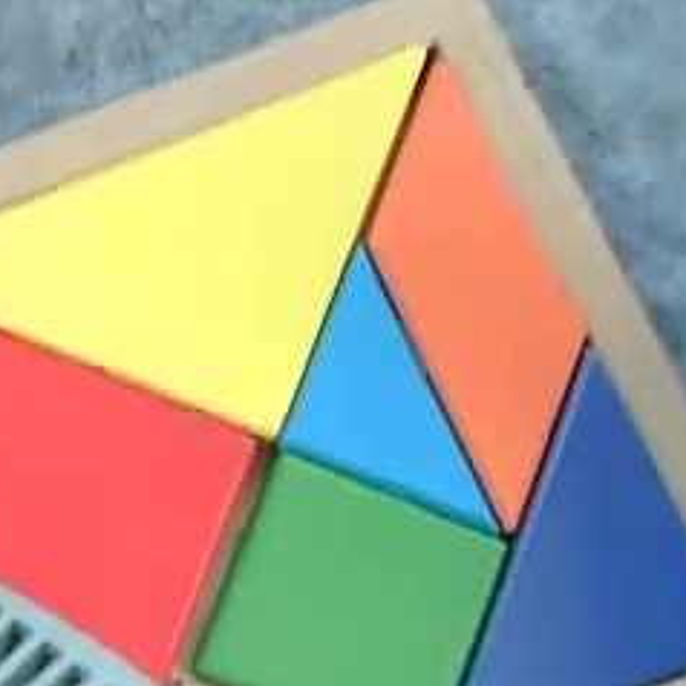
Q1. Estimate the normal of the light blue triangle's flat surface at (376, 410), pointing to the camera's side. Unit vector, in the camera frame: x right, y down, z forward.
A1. x=0.22, y=-0.24, z=-0.95

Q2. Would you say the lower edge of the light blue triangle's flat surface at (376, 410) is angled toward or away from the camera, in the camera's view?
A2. Toward

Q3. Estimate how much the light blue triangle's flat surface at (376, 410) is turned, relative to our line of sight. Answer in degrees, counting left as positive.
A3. -14

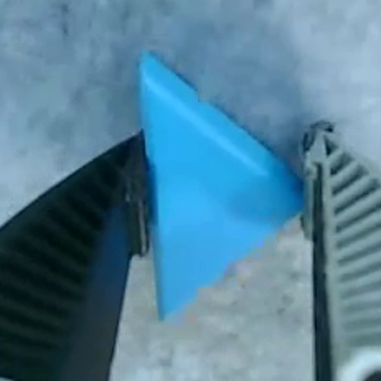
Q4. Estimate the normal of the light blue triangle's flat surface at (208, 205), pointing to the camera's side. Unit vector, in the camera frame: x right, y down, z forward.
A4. x=-0.03, y=0.60, z=-0.80

